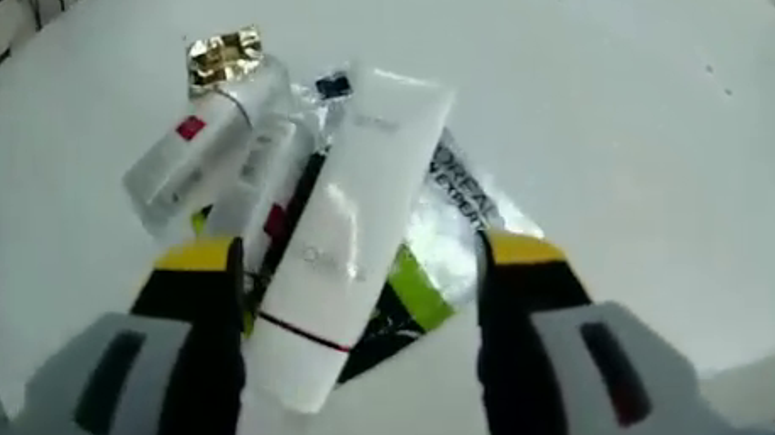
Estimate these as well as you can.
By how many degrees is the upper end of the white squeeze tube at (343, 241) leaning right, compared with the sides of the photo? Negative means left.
22
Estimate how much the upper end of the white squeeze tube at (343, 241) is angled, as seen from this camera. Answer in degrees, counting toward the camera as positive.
-22
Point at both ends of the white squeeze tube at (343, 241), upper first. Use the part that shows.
(407, 72) and (274, 401)
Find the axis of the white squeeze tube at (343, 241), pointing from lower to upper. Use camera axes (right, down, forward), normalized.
[0.28, -0.88, 0.38]
